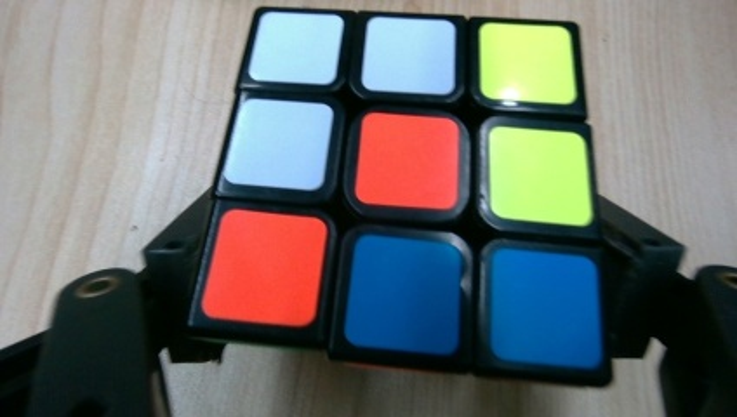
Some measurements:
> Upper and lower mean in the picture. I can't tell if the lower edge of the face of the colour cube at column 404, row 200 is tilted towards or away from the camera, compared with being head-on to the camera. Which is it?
Towards the camera
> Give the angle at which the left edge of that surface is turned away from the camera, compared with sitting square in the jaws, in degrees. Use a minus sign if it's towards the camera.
3
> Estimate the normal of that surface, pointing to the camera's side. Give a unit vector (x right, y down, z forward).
(-0.05, -0.30, -0.95)
